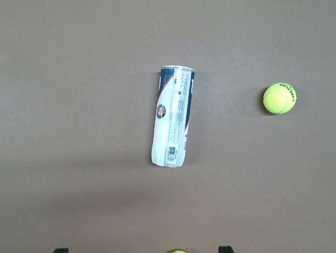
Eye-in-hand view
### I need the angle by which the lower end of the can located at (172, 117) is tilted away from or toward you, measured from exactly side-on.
3° away from me

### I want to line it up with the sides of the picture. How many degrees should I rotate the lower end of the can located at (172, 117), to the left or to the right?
Turn it 7° to the right

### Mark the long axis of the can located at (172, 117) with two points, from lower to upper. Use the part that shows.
(166, 166) and (178, 66)

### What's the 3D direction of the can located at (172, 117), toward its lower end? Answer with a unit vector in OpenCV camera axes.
x=-0.12, y=0.99, z=0.09

